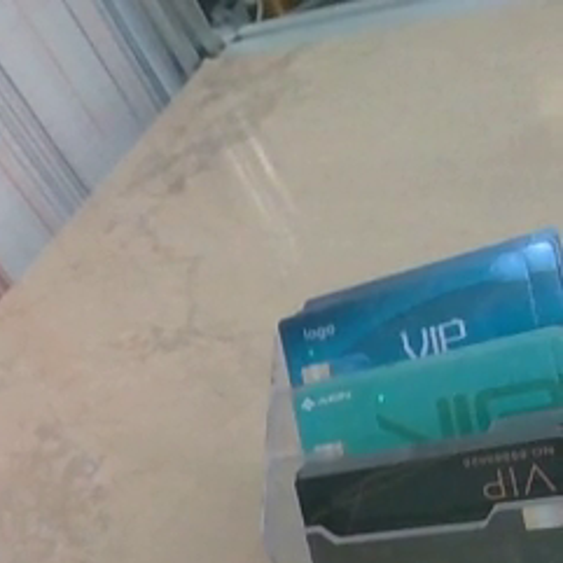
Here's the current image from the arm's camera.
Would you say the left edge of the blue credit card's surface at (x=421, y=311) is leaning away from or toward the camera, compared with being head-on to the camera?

away

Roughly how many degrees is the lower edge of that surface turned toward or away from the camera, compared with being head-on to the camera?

toward by 5 deg

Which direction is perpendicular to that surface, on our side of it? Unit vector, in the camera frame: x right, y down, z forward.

x=-0.38, y=-0.12, z=-0.92

